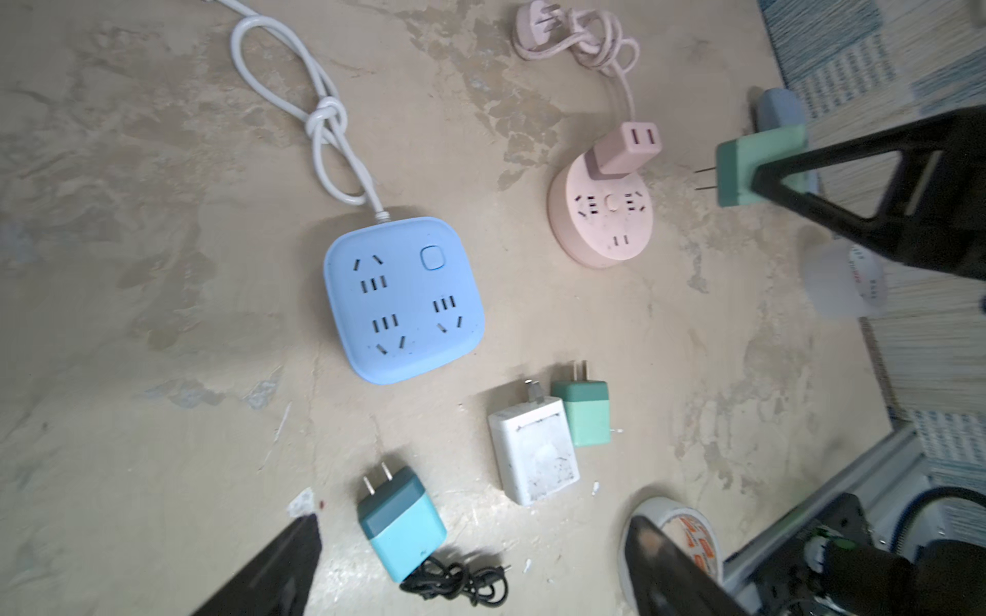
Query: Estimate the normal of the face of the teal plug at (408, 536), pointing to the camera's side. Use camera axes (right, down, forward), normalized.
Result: x=0.45, y=-0.10, z=-0.89
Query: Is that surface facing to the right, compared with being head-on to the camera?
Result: yes
